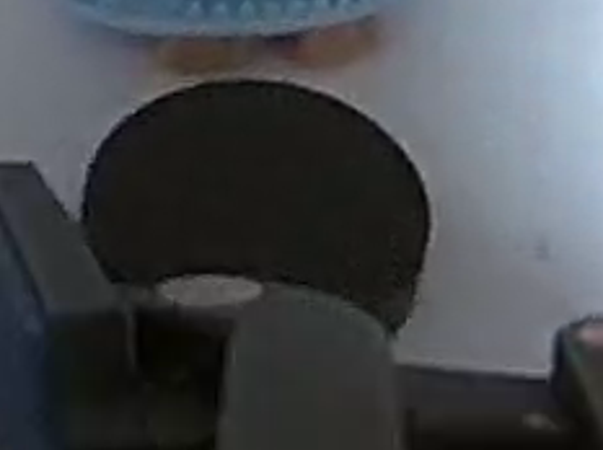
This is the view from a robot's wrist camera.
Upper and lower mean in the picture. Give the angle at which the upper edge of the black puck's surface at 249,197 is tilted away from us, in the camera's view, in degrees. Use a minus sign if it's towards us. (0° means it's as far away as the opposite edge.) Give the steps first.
Normal (right, down, forward): [0.08, -0.57, -0.82]
Result: 35

